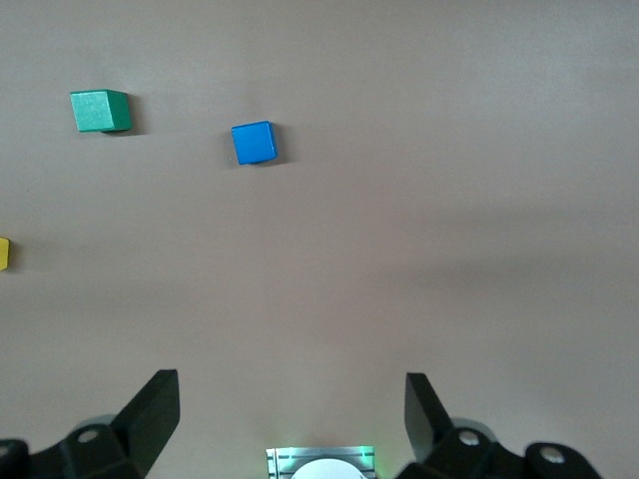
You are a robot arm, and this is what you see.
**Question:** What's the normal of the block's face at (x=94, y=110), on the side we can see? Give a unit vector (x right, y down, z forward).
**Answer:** [0.00, 0.27, -0.96]

